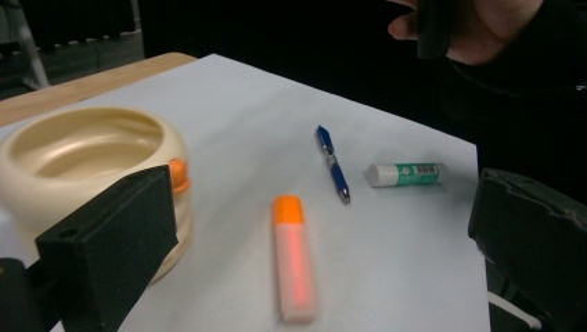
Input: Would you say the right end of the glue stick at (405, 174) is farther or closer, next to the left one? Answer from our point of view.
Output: Farther
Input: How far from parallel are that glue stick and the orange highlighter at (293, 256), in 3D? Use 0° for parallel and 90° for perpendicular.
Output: 83°
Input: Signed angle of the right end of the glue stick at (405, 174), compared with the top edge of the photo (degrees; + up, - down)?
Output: 3
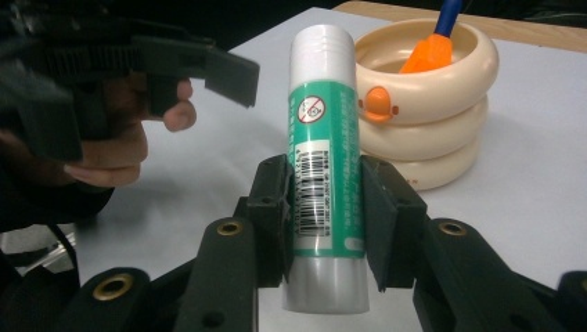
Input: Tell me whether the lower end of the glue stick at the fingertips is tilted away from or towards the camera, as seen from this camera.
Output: Towards the camera
